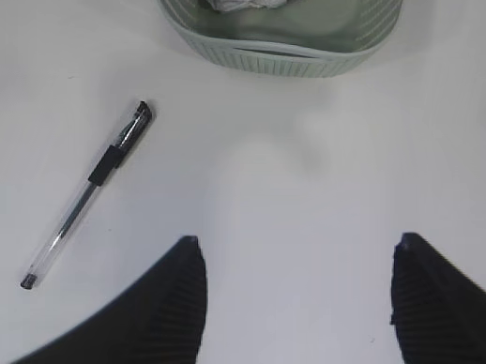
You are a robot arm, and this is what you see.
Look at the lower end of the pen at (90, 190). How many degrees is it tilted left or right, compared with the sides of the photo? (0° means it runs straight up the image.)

left by 35 degrees

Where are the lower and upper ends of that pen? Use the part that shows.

(23, 287) and (150, 106)

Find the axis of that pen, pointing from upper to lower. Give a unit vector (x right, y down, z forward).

[-0.55, 0.84, 0.04]

